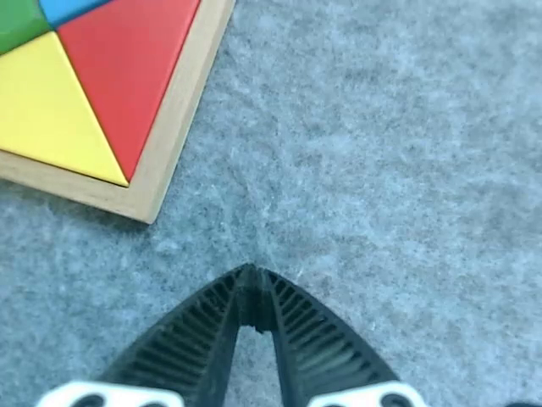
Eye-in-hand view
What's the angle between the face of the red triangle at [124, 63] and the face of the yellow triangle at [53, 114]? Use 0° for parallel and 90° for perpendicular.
1°
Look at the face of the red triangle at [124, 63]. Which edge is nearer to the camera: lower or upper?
the lower edge
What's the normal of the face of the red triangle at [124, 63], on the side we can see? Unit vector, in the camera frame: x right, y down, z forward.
x=-0.01, y=-0.17, z=-0.99
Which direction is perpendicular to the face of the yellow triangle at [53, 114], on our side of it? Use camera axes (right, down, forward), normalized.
x=-0.03, y=-0.17, z=-0.99
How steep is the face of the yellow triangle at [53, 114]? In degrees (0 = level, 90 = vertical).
1°
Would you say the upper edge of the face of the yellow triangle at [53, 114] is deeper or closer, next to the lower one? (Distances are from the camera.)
deeper
